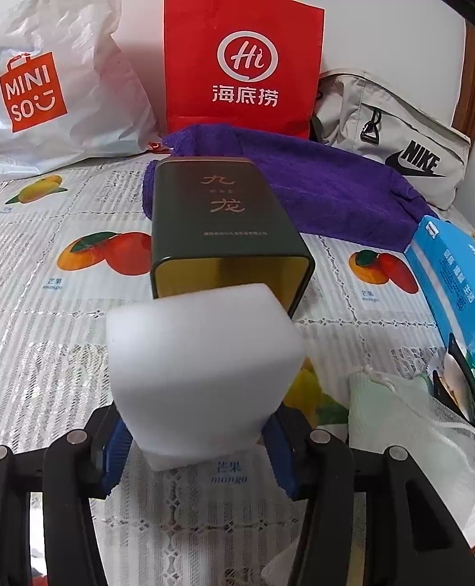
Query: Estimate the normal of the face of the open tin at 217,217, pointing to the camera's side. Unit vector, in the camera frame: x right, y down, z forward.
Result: x=0.13, y=-0.65, z=-0.75
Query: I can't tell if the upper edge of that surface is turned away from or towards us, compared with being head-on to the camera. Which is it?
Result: away
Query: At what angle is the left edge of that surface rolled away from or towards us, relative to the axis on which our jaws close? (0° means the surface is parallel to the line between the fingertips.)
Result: 0 degrees
